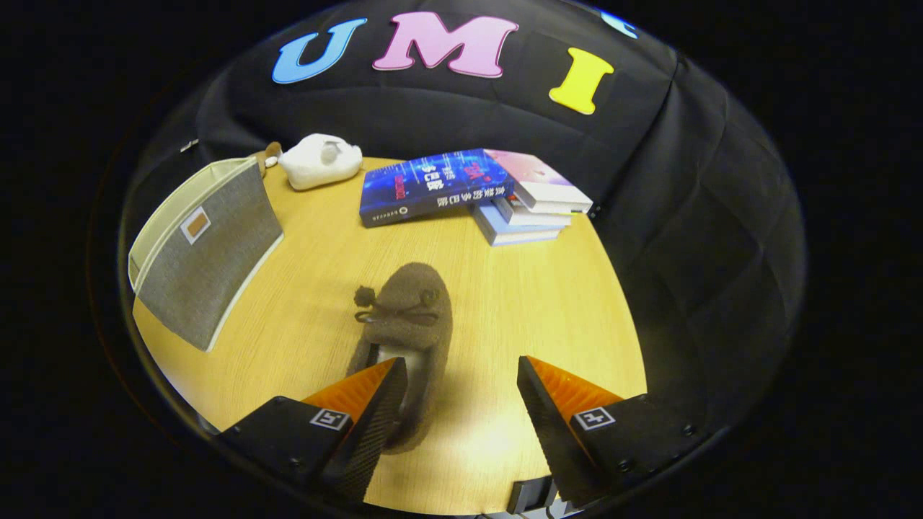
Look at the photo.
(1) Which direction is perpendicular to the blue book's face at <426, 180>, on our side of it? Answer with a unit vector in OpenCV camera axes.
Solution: [-0.07, -0.58, -0.81]
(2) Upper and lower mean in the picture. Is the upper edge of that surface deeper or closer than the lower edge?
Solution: deeper
